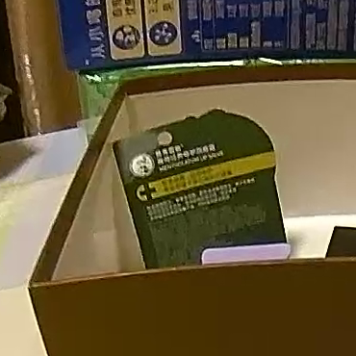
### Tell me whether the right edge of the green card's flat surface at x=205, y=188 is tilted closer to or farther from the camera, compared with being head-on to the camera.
farther

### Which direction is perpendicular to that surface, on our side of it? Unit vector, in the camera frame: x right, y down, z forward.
(0.25, -0.07, -0.97)

